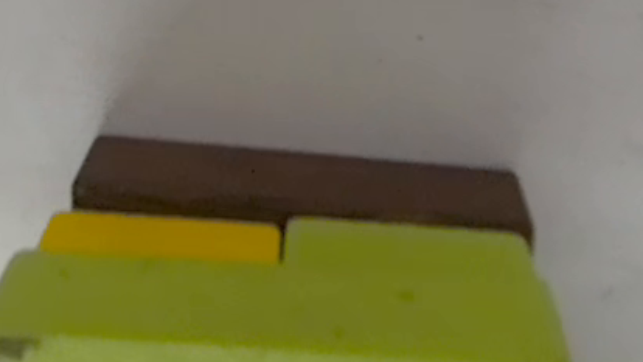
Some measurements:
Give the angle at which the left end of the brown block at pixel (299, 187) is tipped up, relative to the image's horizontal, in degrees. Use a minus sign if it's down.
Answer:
4
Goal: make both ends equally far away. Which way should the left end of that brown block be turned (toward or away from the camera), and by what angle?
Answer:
Turn it away from the camera by 1 degree.
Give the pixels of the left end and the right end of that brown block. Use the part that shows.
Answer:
(73, 172) and (531, 201)
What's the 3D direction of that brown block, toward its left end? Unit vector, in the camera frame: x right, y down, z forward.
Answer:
(-1.00, -0.05, -0.04)
